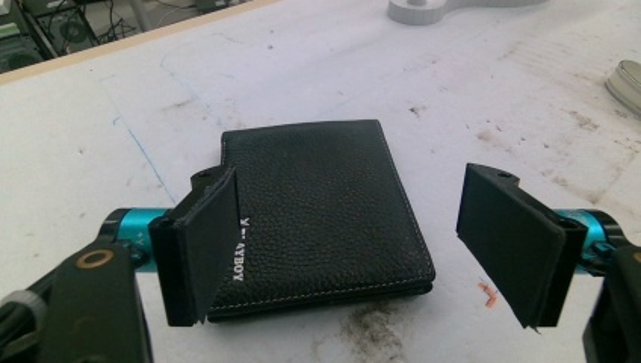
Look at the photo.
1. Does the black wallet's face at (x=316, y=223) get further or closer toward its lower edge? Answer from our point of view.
closer
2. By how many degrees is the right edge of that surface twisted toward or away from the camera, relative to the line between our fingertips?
toward by 2°
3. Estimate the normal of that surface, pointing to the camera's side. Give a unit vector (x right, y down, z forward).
x=-0.03, y=-0.65, z=-0.76
